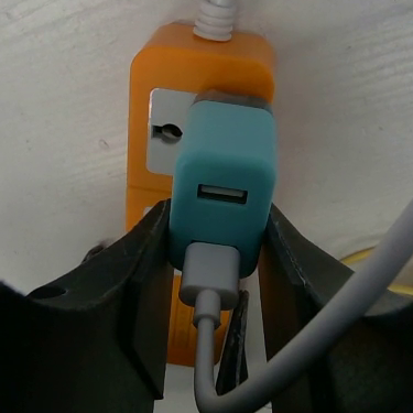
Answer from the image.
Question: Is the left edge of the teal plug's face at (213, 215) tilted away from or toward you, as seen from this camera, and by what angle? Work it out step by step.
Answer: Normal (right, down, forward): (-0.07, 0.54, -0.84)
Result: 4 degrees away

